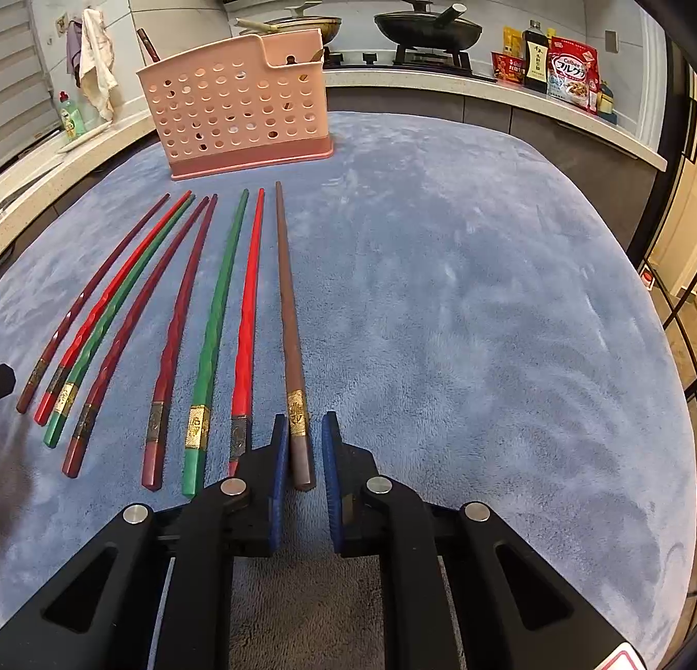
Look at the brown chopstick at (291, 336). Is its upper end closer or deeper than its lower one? deeper
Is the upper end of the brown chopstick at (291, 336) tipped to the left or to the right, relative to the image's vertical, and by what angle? left by 5°
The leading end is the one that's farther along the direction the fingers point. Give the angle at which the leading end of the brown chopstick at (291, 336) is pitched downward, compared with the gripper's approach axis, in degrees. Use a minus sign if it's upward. -38
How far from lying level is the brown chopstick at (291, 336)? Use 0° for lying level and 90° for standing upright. 0°
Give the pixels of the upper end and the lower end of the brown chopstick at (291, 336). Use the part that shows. (278, 182) and (305, 491)
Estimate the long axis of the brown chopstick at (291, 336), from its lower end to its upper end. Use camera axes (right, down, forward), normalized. [-0.18, -0.78, 0.60]
